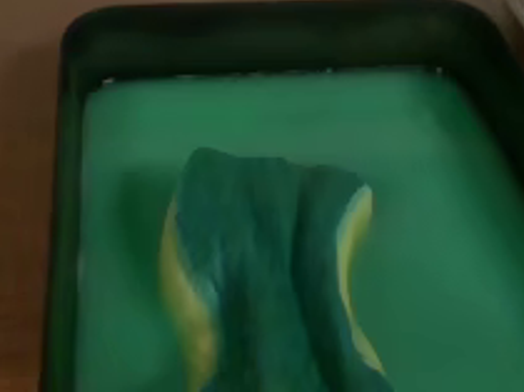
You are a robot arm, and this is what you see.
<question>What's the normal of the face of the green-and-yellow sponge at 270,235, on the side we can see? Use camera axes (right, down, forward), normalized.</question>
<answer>x=-0.01, y=-0.51, z=-0.86</answer>
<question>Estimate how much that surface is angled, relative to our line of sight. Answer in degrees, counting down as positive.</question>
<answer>-28</answer>
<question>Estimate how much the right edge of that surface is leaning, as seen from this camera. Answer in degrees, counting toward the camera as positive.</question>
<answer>0</answer>
